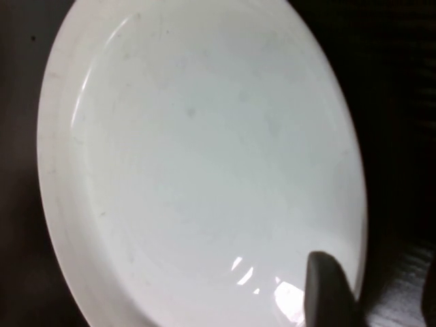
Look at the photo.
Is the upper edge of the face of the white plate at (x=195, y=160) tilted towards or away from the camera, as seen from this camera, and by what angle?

12 degrees towards

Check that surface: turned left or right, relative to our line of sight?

left

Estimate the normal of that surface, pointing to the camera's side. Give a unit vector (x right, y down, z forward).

(-0.65, 0.15, -0.74)

